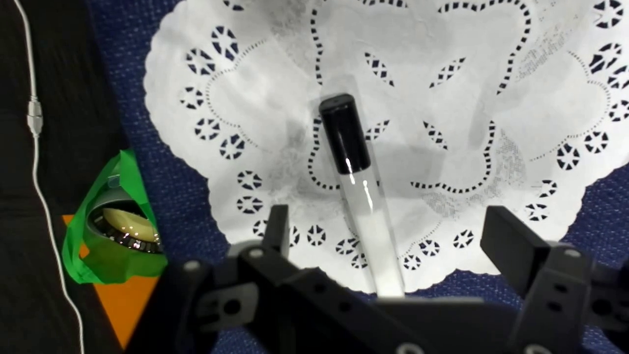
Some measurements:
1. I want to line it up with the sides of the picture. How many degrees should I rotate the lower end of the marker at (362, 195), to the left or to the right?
Turn it left by 17°.
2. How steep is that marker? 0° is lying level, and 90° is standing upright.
4°.
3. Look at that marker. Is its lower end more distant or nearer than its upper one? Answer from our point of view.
More distant.
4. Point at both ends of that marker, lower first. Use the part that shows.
(394, 298) and (331, 97)
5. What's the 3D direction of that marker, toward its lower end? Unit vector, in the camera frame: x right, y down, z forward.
[0.31, 0.80, 0.51]
